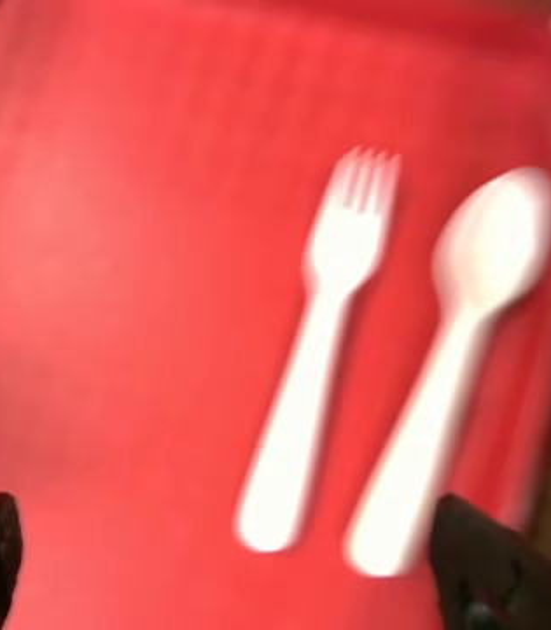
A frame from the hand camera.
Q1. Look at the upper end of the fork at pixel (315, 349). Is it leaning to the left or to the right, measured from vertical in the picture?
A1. to the right

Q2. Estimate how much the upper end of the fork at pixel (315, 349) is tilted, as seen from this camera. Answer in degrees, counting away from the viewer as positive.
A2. 3

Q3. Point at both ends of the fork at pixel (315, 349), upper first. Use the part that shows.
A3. (371, 149) and (259, 550)

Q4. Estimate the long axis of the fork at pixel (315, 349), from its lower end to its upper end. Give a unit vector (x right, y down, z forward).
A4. [0.27, -0.96, 0.09]

